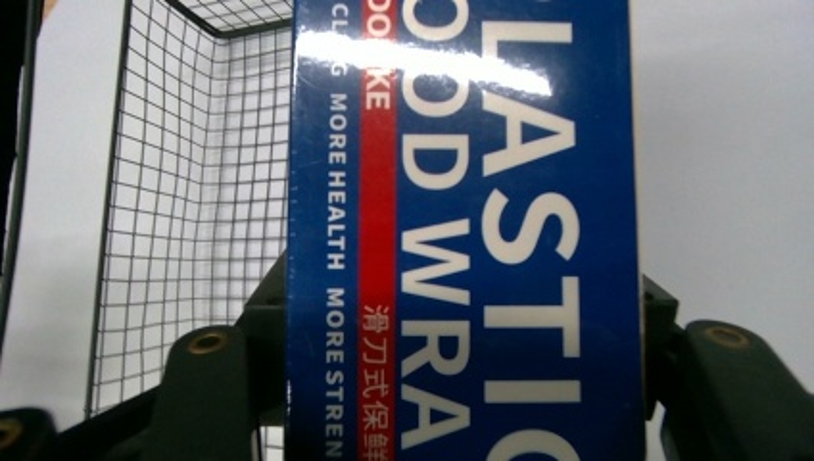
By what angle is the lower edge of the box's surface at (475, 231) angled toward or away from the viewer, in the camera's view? Toward the viewer by 3 deg.
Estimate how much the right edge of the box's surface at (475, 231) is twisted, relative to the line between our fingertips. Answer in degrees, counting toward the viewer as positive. 0
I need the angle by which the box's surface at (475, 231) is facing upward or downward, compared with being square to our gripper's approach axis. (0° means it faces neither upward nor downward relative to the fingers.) Upward by 20 deg.
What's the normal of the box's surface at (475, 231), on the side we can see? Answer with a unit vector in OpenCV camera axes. (0.01, -0.06, -1.00)
